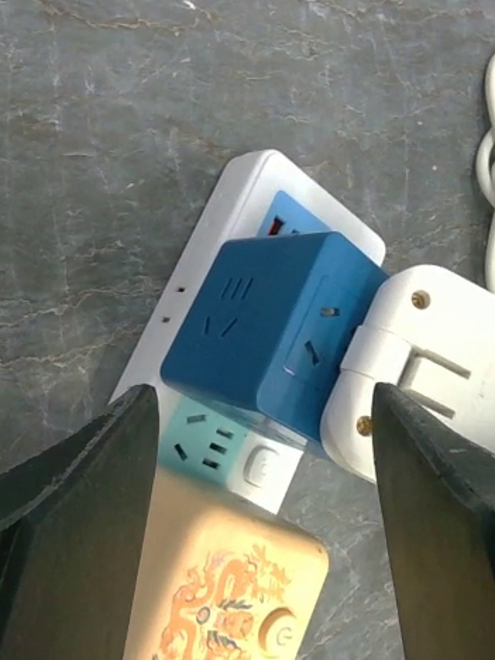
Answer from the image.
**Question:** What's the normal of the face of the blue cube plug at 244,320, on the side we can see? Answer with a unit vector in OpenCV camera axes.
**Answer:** (-0.67, -0.49, -0.56)

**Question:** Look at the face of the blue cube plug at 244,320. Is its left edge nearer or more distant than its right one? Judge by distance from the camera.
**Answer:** More distant

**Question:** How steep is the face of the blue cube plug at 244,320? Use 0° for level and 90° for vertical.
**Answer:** 87°

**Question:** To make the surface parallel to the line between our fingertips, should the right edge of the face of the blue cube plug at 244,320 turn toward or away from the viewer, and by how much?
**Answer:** Turn it away from the viewer by 40°

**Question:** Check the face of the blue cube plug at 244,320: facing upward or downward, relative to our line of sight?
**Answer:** Upward

